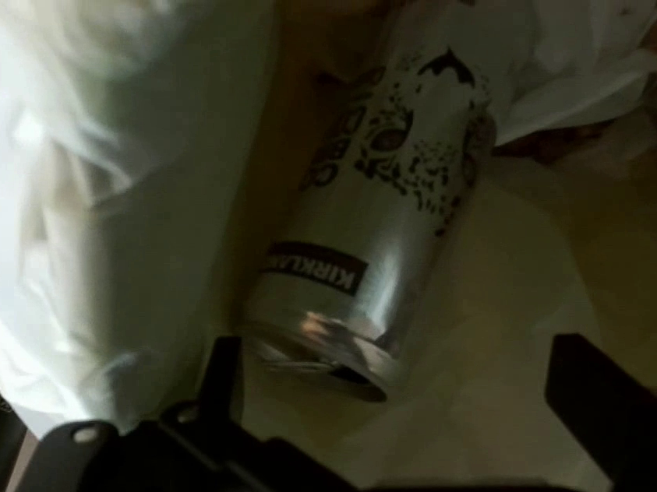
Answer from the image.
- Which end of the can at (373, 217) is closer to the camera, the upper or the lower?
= the lower end
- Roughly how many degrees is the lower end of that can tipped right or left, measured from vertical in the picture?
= 25° left
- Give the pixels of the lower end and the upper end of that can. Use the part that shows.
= (295, 381) and (461, 33)
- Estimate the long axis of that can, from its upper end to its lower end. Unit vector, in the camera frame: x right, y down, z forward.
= (-0.42, 0.85, -0.32)
